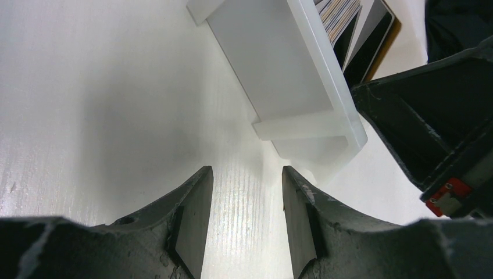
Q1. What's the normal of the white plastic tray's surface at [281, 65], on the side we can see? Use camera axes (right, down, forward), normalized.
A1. (-0.70, 0.56, -0.44)

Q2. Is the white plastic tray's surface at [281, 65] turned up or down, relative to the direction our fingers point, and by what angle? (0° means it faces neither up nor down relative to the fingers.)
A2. 0°

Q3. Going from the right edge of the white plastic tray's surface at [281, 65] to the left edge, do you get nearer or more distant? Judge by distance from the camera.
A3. more distant

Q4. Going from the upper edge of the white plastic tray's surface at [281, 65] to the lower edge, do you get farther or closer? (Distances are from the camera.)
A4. farther

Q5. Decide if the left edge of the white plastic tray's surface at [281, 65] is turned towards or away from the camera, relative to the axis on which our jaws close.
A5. away

